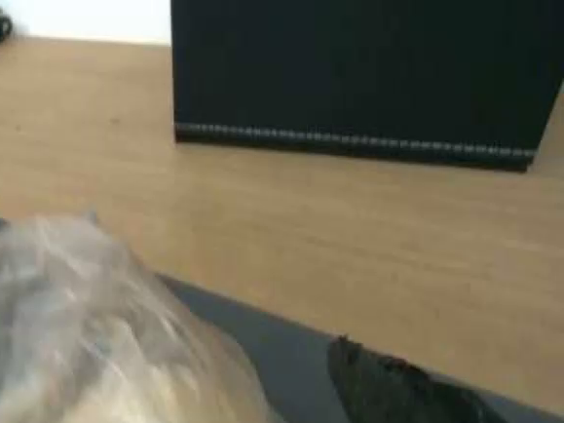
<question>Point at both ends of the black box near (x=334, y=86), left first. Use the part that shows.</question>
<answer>(x=166, y=77) and (x=557, y=97)</answer>
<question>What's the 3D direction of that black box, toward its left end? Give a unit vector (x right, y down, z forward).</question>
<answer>[-0.98, -0.16, 0.09]</answer>
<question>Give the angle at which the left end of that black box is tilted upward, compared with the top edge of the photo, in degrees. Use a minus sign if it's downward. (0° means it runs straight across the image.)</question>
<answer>3</answer>
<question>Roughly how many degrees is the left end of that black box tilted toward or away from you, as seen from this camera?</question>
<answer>2 deg away from me</answer>
